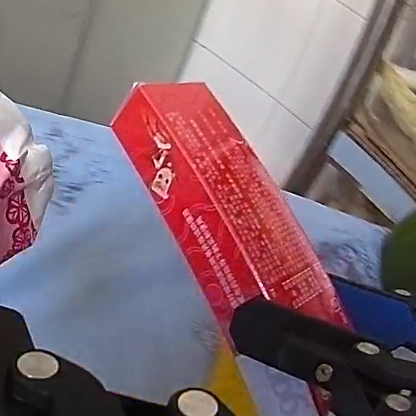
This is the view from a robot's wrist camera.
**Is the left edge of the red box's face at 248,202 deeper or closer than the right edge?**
Closer.

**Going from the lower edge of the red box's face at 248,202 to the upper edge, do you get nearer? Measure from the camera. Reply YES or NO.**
NO

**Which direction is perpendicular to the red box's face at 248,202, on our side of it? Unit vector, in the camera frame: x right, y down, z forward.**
[0.56, -0.55, -0.62]

